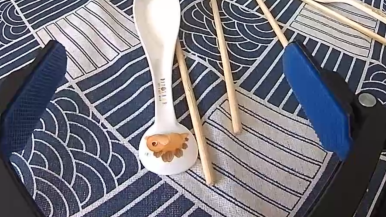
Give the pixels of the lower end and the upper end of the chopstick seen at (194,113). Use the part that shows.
(212,184) and (176,40)

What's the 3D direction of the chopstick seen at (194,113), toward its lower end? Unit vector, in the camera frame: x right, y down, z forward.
x=0.20, y=0.85, z=-0.49

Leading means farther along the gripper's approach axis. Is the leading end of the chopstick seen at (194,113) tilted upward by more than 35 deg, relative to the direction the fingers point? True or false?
false

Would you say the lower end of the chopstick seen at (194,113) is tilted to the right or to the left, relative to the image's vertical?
right

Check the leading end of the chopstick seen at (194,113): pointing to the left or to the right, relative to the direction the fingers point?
left

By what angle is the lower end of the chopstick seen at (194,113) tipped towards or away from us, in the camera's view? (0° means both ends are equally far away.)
towards by 31 deg

